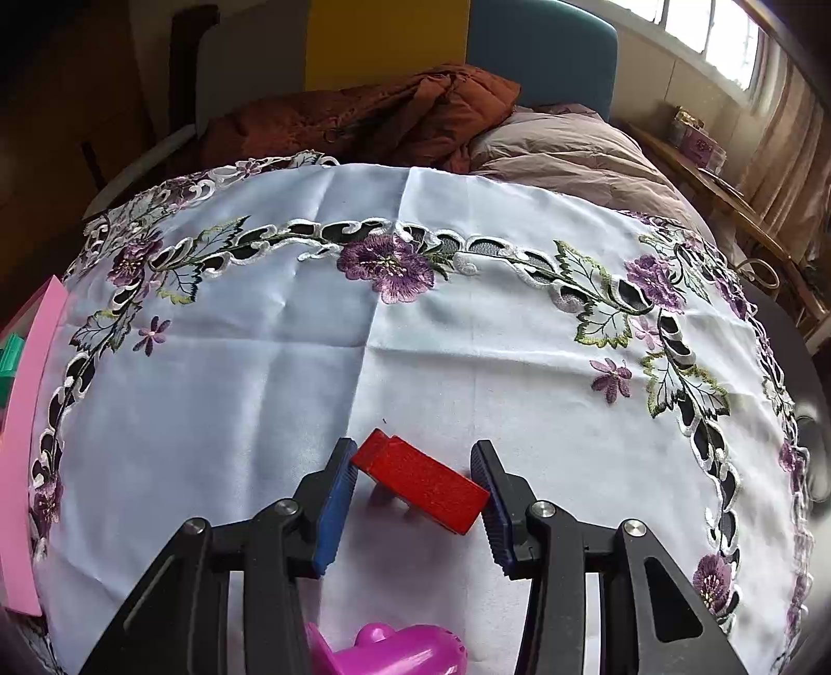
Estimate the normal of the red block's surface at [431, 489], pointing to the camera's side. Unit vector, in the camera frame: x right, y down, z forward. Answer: [-0.06, -0.56, -0.83]
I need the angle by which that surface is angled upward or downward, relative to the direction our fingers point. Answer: 44° upward.
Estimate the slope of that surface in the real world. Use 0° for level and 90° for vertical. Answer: 8°.
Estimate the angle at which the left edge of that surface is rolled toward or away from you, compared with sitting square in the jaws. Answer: 4° away from me.
